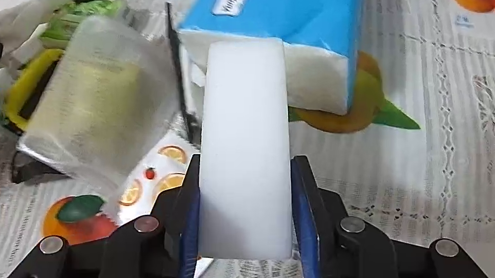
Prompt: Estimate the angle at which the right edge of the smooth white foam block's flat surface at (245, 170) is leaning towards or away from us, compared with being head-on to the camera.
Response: 1° towards us.

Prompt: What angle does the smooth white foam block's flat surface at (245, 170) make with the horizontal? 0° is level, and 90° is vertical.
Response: 11°.

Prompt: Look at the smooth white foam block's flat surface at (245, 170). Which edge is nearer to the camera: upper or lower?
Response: The lower edge.

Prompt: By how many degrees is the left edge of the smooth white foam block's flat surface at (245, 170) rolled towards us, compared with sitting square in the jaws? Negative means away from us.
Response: -1

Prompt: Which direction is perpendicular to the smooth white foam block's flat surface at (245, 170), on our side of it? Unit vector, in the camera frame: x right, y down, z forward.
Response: x=-0.01, y=-0.28, z=-0.96

